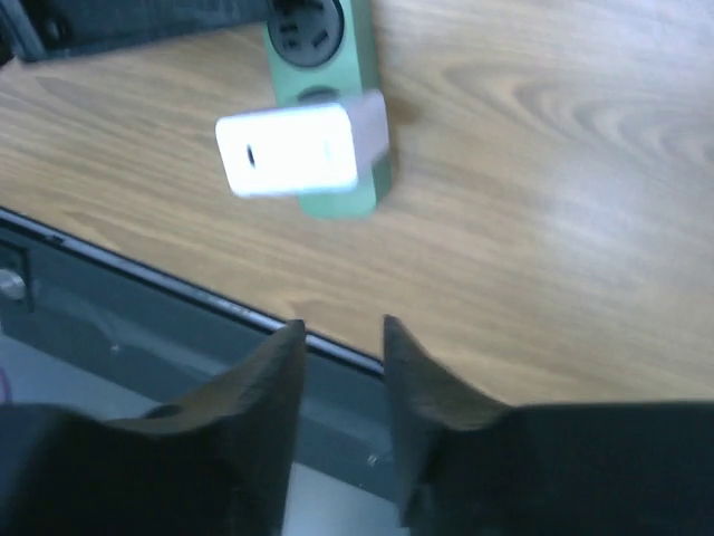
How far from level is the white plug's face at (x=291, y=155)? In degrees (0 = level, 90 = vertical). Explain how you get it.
Normal (right, down, forward): x=-0.26, y=0.42, z=-0.87
Up: x=-0.27, y=0.43, z=-0.86
Result: 1 degree
